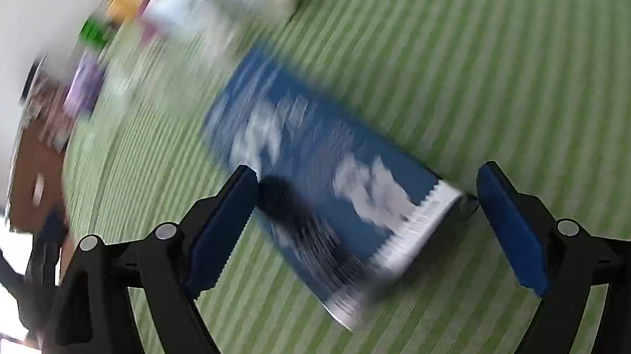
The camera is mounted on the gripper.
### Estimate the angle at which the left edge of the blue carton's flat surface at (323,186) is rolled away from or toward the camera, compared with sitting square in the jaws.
away by 27 degrees

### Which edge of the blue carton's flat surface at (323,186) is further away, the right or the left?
left

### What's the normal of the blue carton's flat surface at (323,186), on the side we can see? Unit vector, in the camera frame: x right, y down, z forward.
[-0.58, -0.12, -0.80]

